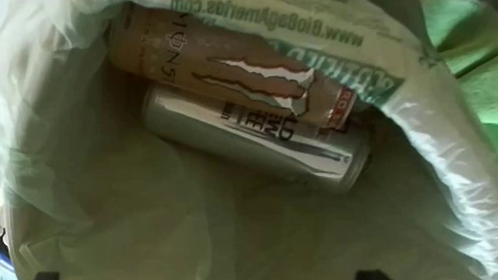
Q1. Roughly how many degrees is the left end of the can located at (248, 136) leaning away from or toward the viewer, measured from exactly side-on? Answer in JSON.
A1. {"direction": "away", "degrees": 1}

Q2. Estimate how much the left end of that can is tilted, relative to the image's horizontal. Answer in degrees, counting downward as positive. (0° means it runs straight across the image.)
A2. -17

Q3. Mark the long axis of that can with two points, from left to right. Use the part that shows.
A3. (143, 104) and (362, 171)

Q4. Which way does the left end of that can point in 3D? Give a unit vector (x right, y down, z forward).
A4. [-0.95, -0.31, 0.01]

